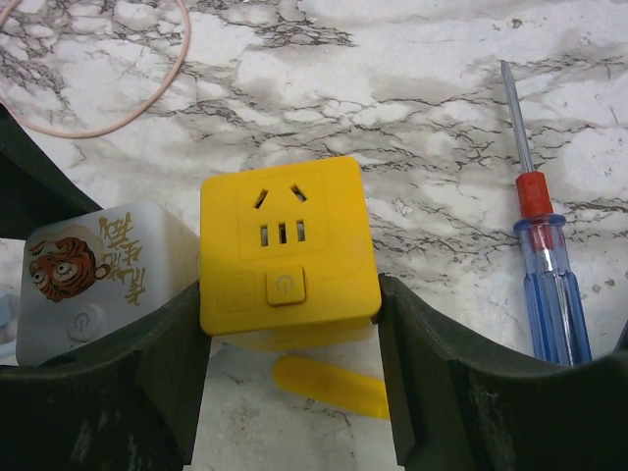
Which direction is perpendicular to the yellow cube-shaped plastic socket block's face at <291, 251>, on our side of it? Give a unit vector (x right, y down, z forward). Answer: x=-0.13, y=-0.31, z=-0.94
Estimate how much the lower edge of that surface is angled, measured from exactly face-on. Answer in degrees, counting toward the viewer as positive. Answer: 16
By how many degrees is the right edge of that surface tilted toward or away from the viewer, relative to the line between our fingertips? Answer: 6 degrees toward the viewer.
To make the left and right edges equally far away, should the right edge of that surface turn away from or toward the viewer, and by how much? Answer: Turn it 11 degrees away from the viewer.
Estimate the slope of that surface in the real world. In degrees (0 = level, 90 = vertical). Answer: 2 degrees.
